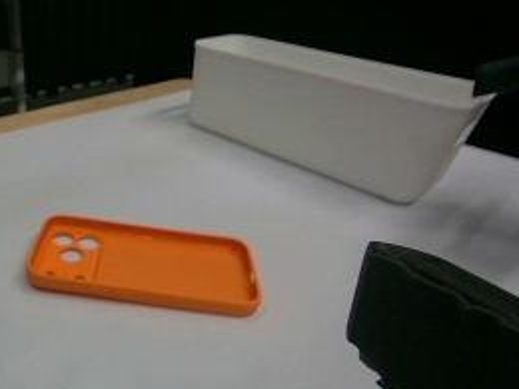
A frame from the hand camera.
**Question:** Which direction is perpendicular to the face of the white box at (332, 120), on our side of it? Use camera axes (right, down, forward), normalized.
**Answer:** x=-0.51, y=0.34, z=-0.79

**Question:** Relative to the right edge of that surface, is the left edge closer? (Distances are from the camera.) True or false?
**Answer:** False.

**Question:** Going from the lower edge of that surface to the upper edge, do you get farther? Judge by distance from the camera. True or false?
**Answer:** False.

